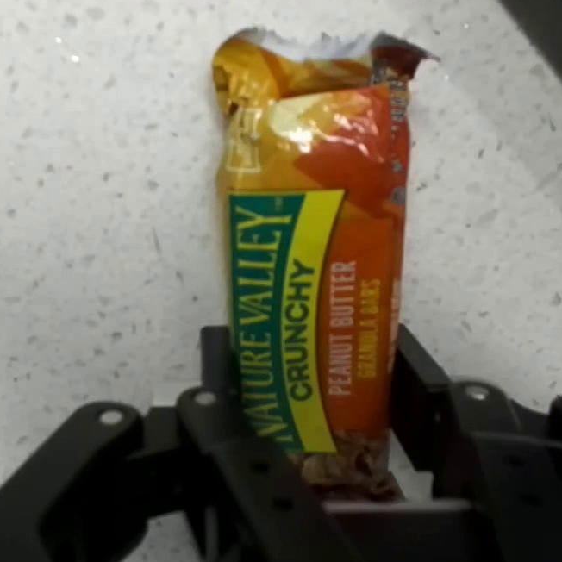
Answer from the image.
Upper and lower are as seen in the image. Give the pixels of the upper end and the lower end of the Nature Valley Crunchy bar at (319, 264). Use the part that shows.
(315, 22) and (323, 497)
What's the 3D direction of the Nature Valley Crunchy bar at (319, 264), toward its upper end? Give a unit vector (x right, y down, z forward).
x=-0.04, y=-0.94, z=-0.35
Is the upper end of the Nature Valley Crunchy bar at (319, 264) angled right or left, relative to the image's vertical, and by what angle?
Left by 1°
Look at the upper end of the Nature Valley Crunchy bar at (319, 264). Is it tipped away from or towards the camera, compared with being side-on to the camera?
Towards
